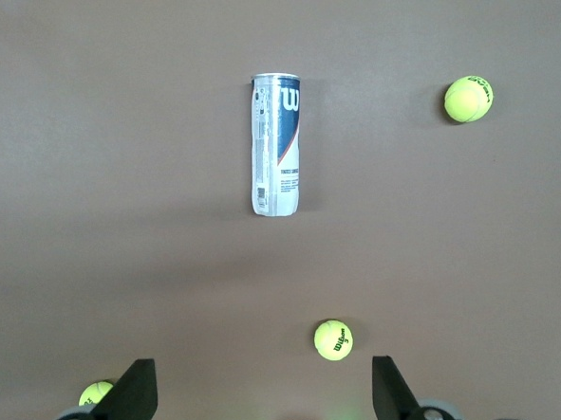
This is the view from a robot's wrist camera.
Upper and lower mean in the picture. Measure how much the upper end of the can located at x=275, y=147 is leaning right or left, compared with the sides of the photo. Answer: 0 deg.
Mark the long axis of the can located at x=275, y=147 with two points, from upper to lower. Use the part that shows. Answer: x=275, y=73 and x=275, y=216
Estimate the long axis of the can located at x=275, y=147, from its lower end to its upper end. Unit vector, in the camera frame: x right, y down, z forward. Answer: [0.01, -0.98, -0.21]
